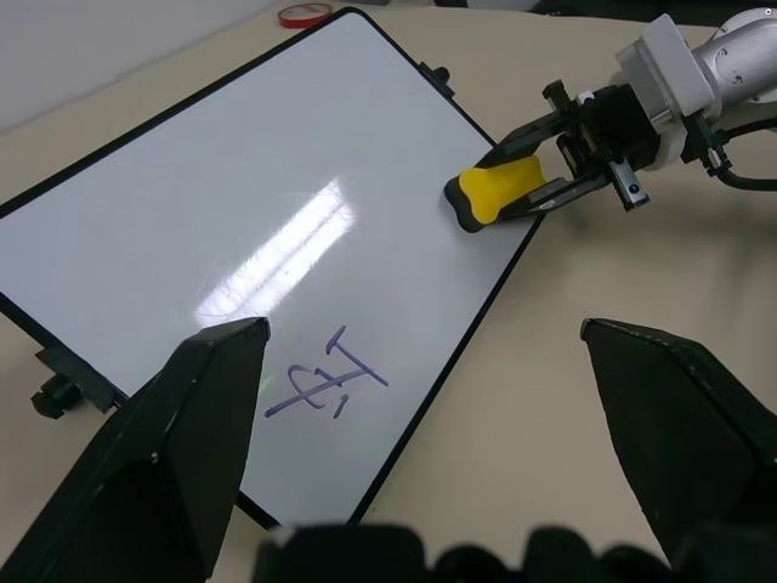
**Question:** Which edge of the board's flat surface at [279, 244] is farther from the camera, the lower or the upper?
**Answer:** Upper.

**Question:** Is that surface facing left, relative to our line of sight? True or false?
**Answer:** False.

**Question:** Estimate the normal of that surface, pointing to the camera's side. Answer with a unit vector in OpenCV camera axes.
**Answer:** [0.46, -0.36, -0.81]

